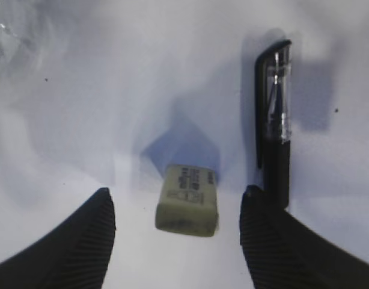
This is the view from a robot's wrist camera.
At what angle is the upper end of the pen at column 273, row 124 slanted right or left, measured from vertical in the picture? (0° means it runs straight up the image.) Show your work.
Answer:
Ends: upper column 270, row 41; lower column 276, row 207
Result: 2° left
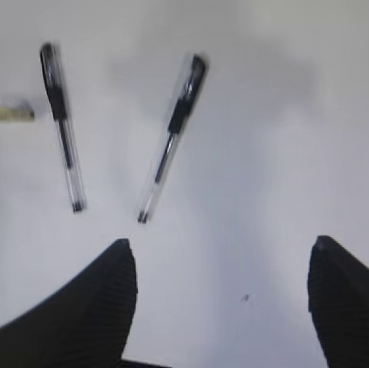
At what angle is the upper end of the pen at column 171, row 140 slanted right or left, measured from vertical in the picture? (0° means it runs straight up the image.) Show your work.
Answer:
Ends: upper column 201, row 56; lower column 141, row 223
Result: 20° right
